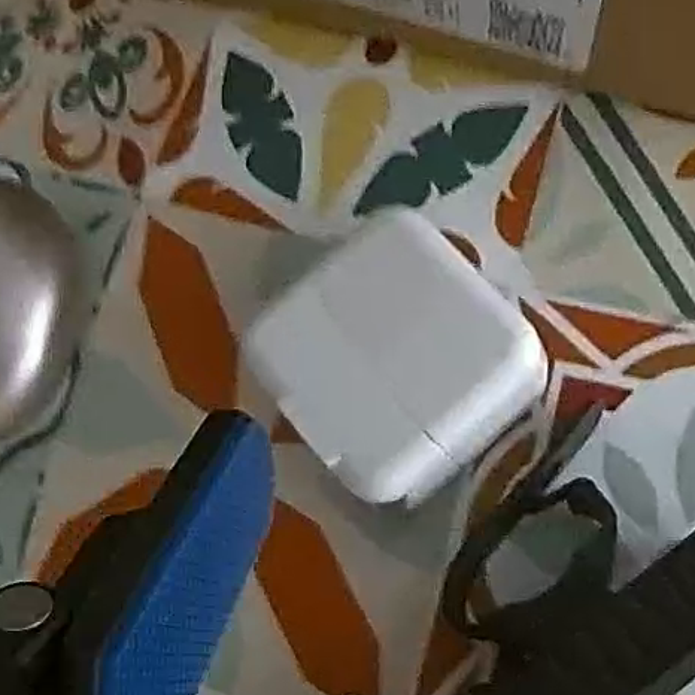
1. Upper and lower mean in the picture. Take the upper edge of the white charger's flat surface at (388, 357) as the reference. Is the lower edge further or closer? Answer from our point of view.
Closer.
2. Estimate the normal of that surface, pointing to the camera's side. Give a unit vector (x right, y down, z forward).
x=-0.25, y=-0.25, z=-0.93
